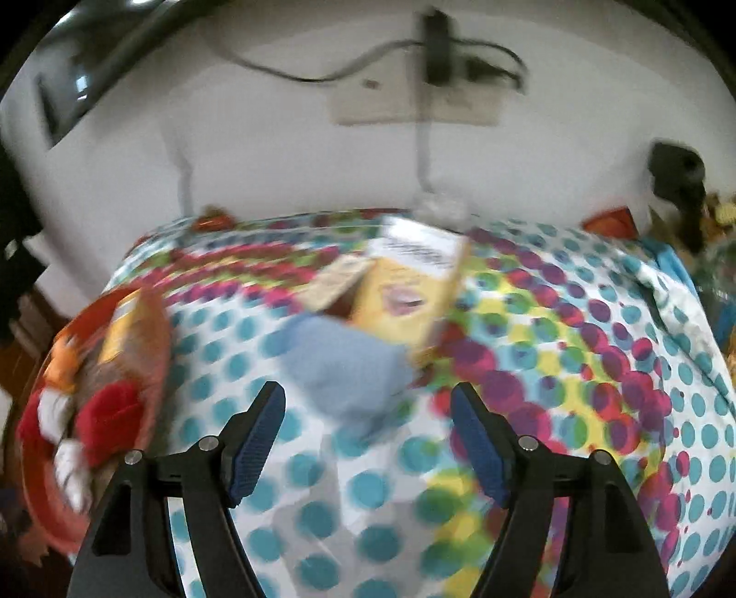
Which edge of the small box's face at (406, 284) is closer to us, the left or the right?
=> The right edge
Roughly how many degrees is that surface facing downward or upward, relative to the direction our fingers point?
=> 13° upward
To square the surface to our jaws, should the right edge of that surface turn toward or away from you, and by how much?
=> Turn it 34° away from me
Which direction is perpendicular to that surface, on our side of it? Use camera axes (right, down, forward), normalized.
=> (-0.56, -0.01, -0.83)
